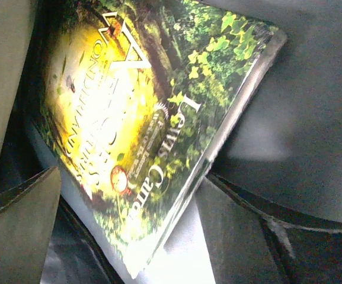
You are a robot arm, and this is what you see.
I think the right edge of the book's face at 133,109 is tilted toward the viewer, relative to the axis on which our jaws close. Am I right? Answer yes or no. Yes
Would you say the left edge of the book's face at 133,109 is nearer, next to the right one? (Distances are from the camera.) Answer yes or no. No
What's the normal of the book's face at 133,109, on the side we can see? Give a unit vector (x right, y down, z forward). x=-0.55, y=0.04, z=-0.83
